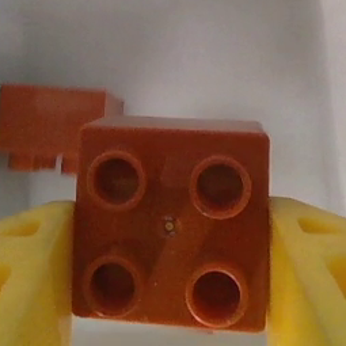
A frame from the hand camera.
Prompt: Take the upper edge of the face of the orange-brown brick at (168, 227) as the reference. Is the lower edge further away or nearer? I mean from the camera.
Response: further away

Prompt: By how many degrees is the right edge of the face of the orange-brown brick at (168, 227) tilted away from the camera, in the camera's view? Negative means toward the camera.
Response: -7

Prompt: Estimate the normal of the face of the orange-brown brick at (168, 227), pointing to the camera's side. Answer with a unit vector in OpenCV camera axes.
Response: x=-0.11, y=0.18, z=-0.98

